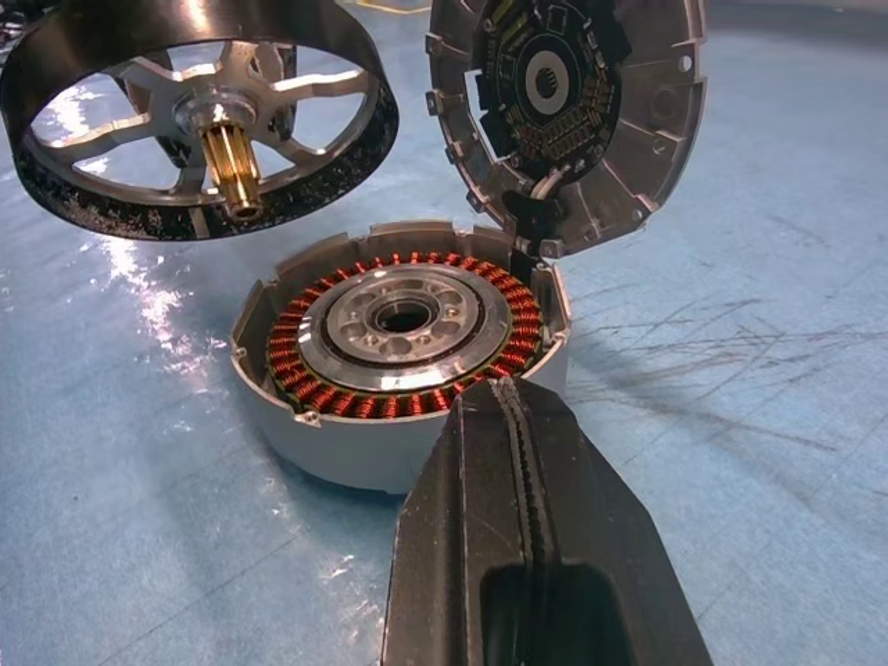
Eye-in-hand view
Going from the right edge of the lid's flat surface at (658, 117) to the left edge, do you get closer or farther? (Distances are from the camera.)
Farther

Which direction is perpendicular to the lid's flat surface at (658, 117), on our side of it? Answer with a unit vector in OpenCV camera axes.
x=-0.84, y=0.32, z=-0.43

